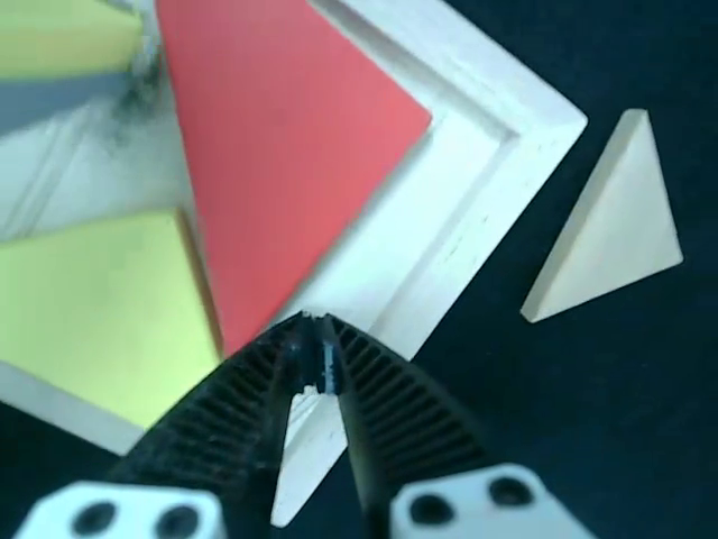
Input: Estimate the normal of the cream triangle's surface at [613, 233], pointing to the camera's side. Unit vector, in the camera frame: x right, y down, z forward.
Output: [0.04, 0.31, -0.95]
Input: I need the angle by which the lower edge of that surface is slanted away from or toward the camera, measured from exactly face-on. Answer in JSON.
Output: {"direction": "away", "degrees": 16}
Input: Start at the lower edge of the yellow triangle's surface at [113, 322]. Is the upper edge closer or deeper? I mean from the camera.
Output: Closer
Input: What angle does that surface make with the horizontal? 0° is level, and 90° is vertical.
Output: 1°
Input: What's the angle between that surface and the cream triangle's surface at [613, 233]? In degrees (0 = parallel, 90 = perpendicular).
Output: 1°
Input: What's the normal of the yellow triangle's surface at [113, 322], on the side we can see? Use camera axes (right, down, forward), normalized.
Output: [0.03, 0.33, -0.94]
